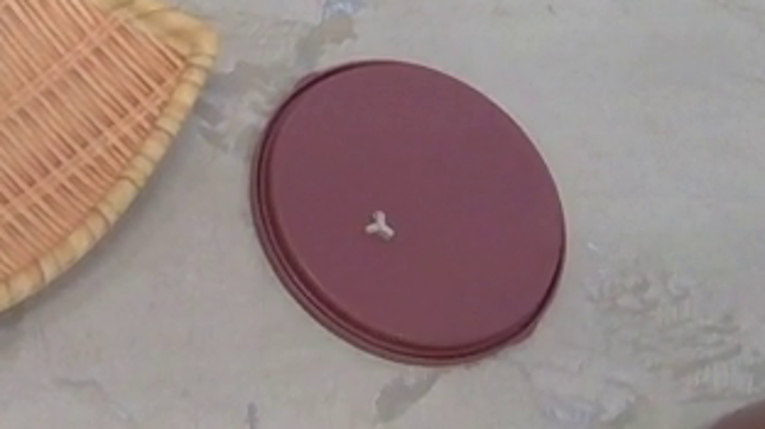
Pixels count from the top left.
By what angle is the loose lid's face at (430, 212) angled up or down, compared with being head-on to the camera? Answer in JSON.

{"direction": "up", "degrees": 28}

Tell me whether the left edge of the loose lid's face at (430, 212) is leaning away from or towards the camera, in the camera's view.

Towards

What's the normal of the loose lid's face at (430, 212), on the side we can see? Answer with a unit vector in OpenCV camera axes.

x=0.41, y=-0.42, z=-0.81

